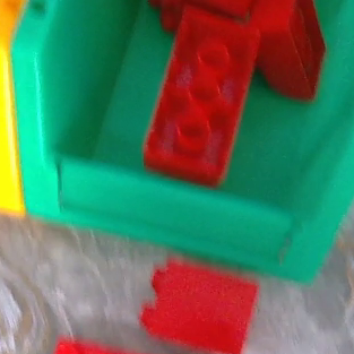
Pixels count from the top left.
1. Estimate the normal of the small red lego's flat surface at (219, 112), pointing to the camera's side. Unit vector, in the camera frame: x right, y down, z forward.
(0.04, -0.33, -0.94)
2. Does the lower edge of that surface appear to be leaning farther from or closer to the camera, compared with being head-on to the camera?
Closer
